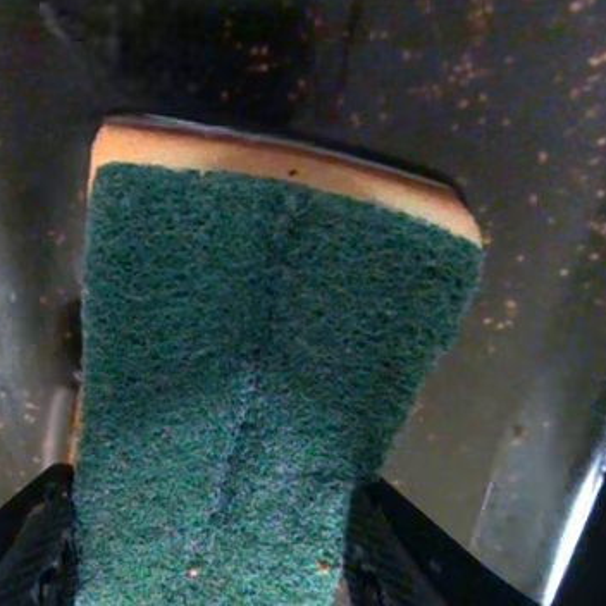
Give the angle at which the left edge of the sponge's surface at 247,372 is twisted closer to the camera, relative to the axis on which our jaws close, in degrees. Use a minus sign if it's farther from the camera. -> 0
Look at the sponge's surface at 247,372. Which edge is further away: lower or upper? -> Lower.
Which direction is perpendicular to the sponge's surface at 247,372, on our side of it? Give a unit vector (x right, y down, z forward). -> (0.15, 0.38, -0.91)
